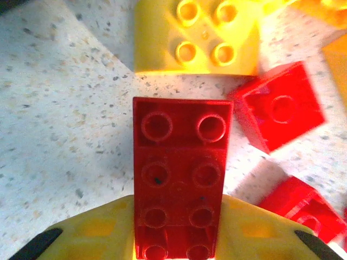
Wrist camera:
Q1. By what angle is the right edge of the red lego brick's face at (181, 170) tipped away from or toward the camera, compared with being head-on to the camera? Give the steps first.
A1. Normal (right, down, forward): (0.06, 0.26, -0.96)
Result: 6 degrees away.

